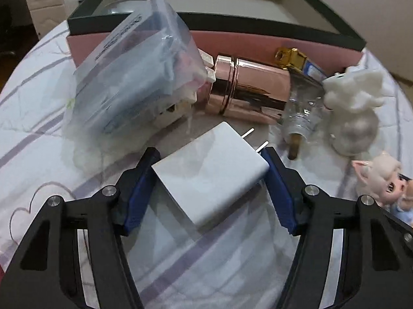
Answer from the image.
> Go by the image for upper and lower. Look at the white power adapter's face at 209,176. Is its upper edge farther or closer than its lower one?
farther
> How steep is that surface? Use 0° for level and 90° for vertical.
11°
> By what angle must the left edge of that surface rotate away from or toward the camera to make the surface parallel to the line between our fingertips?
turn it away from the camera by 1°
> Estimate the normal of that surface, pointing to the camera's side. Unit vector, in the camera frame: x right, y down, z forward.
(0.03, -0.29, -0.95)
